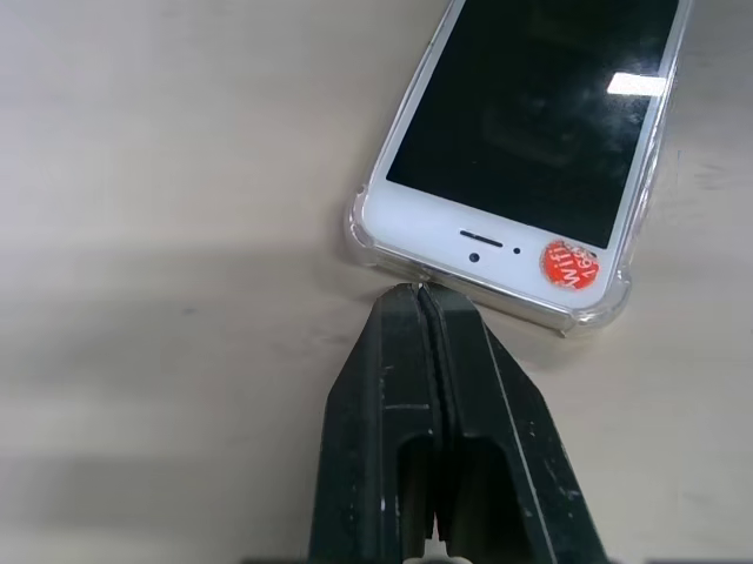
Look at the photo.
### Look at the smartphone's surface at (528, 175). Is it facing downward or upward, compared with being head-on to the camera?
up

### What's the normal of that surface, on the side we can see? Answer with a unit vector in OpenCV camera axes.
x=-0.06, y=-0.30, z=-0.95

